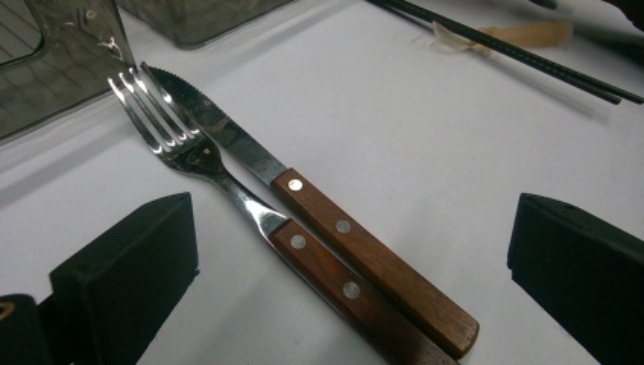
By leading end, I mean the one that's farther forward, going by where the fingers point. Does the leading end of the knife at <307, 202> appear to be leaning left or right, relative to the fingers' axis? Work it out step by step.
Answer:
Ends: left <145, 60>; right <471, 346>
Axis, right to left (right, down, forward): x=-0.72, y=-0.59, z=0.36
Fingers: x=0.00, y=-0.32, z=0.95
Result: Left
